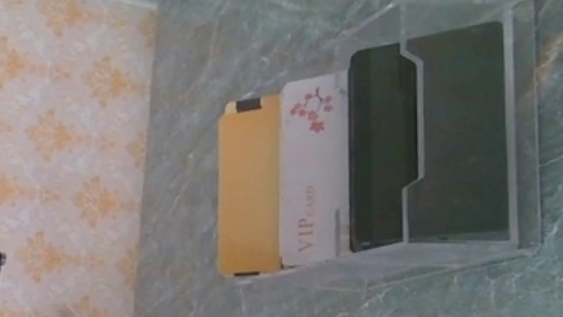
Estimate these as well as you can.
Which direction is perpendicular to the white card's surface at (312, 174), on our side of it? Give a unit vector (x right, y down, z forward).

[-0.31, -0.34, -0.89]

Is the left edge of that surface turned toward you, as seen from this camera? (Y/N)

N

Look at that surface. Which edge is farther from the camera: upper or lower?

upper

